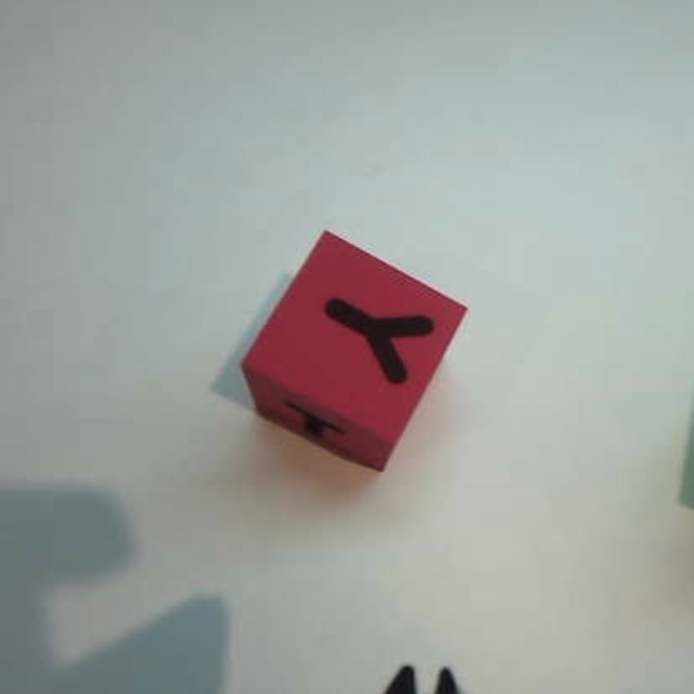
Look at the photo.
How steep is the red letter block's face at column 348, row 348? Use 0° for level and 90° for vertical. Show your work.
Normal (right, down, forward): (0.03, -0.31, -0.95)
Up: (0.03, -0.32, -0.95)
Result: 0°.

